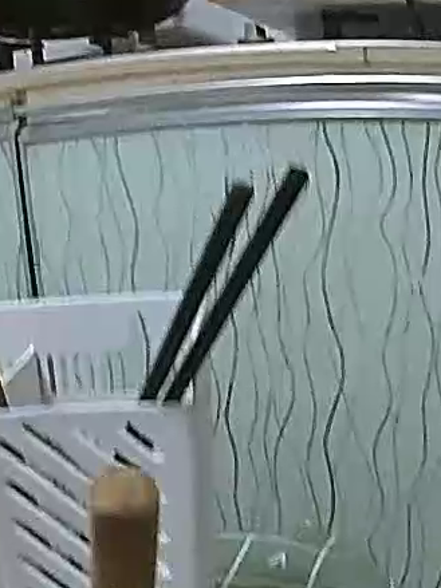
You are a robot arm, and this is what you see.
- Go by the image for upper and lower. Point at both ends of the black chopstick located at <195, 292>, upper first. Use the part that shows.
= <246, 183> and <145, 402>
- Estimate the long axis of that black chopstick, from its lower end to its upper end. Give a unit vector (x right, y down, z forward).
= [0.38, -0.78, -0.50]
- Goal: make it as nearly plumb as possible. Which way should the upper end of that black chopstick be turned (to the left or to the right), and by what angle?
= Turn it left by 25 deg
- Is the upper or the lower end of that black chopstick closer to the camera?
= Upper
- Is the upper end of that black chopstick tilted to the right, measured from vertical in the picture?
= Yes
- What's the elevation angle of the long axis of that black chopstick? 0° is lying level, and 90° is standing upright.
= 59 deg
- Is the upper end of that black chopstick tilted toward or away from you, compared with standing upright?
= Toward
